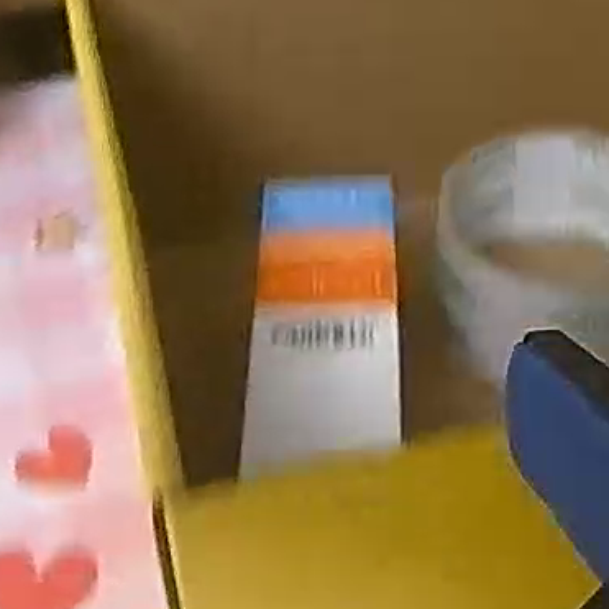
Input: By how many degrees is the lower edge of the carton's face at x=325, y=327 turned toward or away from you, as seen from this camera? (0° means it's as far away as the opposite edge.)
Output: 44° toward me
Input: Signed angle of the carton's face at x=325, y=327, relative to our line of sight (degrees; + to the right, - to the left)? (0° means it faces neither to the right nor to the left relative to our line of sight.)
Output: -2
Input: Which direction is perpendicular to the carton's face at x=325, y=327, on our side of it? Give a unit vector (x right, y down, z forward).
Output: (-0.03, -0.70, -0.71)
